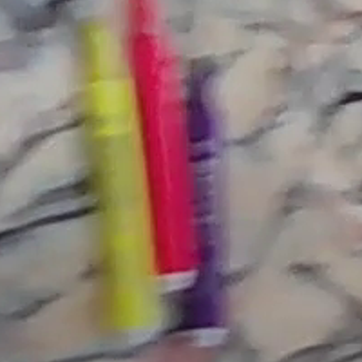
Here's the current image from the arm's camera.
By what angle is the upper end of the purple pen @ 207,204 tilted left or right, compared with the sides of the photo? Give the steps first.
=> Ends: upper 202,64; lower 208,344
Result: 1° left.
